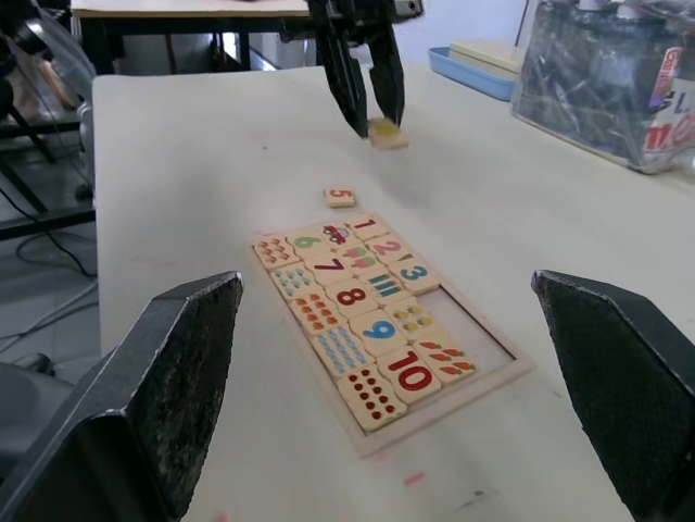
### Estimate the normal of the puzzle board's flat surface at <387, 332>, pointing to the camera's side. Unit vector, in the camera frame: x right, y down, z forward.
x=0.06, y=-0.78, z=-0.62

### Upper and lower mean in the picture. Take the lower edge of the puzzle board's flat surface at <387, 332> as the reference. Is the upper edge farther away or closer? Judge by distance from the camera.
Farther away.

